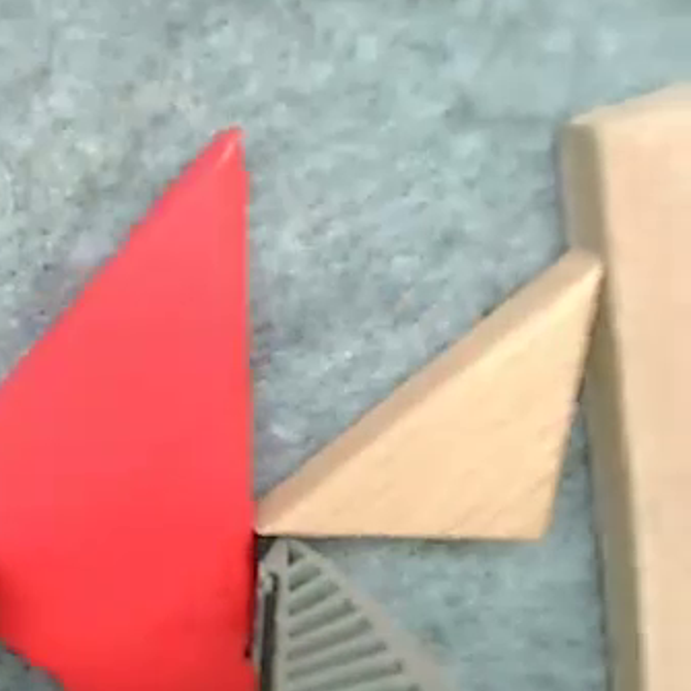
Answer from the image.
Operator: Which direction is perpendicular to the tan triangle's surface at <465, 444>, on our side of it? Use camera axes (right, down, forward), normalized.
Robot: x=0.28, y=0.32, z=-0.91
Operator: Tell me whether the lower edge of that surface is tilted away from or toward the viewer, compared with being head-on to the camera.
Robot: Away.
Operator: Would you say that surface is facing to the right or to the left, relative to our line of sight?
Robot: Right.
